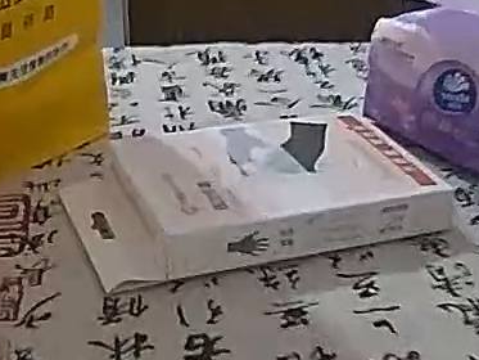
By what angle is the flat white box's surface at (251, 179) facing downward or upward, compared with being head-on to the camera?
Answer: 63 degrees up
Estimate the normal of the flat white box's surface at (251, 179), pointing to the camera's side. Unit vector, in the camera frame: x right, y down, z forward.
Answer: (0.03, -0.89, -0.45)
